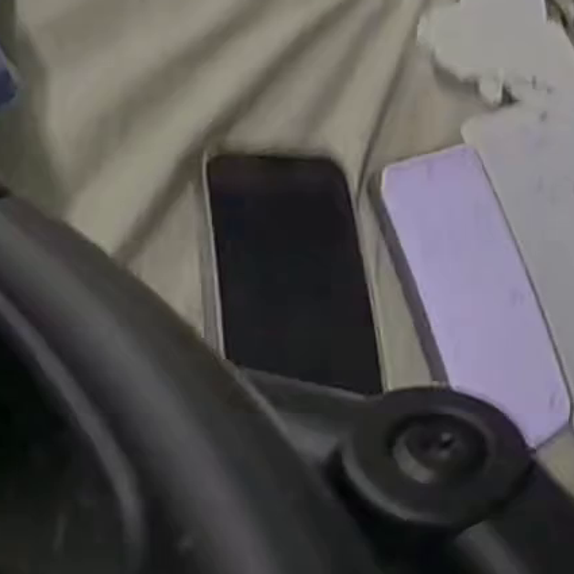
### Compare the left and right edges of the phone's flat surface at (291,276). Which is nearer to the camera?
Left.

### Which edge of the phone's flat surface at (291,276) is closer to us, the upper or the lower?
Lower.

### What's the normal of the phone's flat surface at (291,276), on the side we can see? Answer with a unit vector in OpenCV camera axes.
(0.53, -0.31, -0.79)

